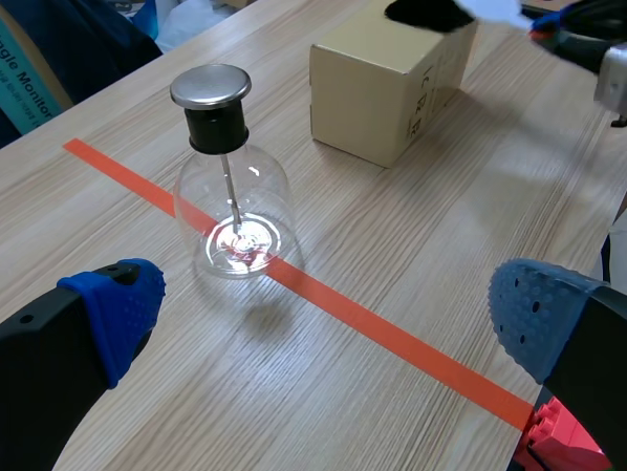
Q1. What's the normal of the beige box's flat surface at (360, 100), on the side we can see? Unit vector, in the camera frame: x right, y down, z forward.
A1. x=-0.54, y=0.64, z=-0.54

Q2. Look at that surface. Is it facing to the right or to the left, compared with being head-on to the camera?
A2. left

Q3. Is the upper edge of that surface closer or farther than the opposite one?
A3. closer

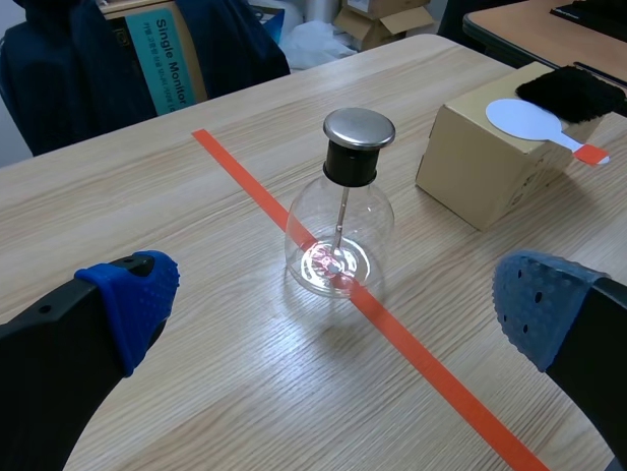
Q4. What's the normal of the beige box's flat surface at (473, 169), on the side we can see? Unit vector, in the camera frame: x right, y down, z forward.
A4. x=-0.75, y=0.45, z=-0.48

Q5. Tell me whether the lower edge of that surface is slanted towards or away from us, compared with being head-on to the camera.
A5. away

